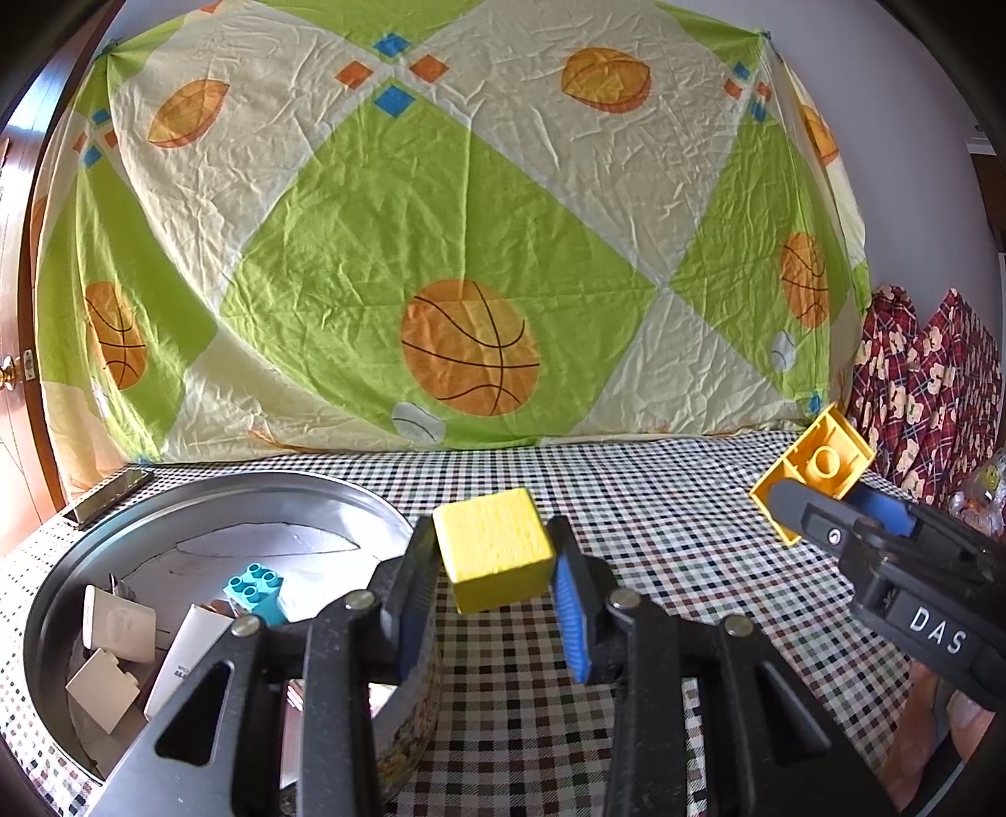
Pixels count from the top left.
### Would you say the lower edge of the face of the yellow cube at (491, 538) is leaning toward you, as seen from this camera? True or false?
true

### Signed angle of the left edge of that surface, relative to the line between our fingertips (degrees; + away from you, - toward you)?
3

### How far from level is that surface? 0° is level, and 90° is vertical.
27°

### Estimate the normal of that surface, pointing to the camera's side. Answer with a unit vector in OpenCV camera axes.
x=-0.02, y=-0.73, z=-0.69

